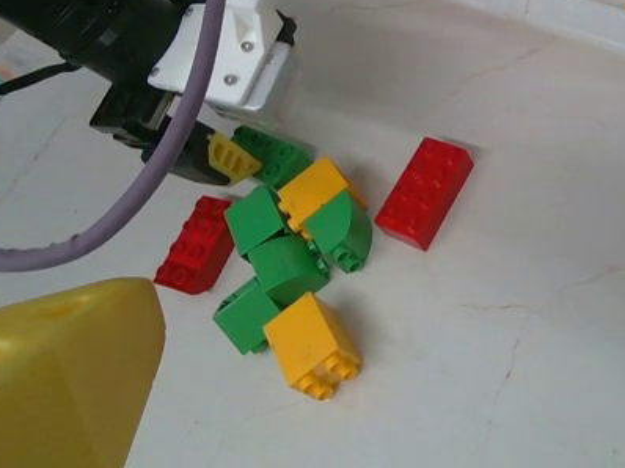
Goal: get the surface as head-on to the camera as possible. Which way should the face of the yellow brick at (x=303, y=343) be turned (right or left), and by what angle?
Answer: Turn it right by 29 deg.
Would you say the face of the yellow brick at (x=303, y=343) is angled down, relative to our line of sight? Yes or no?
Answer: No.
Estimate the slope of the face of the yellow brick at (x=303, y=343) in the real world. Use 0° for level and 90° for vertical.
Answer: 1 deg.
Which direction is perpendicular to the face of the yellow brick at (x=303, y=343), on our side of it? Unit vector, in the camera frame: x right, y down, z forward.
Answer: x=-0.46, y=-0.41, z=-0.79
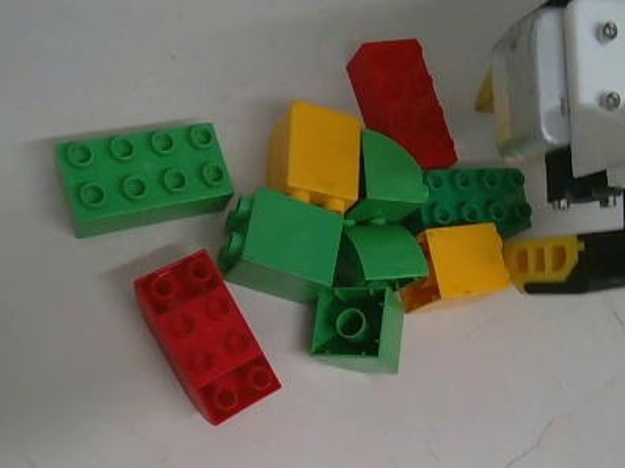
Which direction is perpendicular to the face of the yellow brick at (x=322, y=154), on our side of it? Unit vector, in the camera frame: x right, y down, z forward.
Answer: x=0.36, y=-0.33, z=-0.87
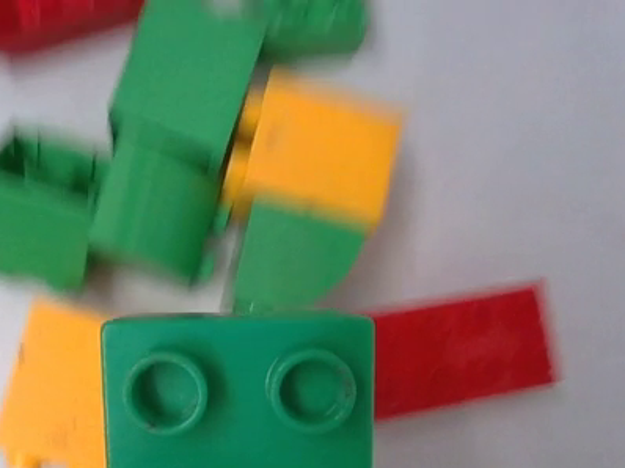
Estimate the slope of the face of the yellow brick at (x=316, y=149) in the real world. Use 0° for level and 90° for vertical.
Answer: 0 deg.
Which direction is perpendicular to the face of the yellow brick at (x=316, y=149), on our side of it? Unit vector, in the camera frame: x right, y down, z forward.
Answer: x=0.25, y=-0.24, z=-0.94
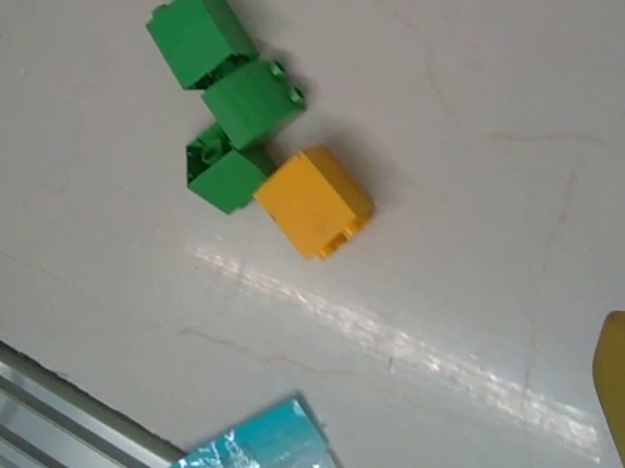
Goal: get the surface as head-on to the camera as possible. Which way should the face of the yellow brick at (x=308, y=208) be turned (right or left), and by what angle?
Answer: Turn it right by 18 deg.
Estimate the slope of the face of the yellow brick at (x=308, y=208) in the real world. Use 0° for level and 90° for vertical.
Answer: 1 deg.
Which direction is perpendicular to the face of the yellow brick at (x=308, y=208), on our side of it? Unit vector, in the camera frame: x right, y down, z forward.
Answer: x=-0.30, y=0.20, z=-0.93
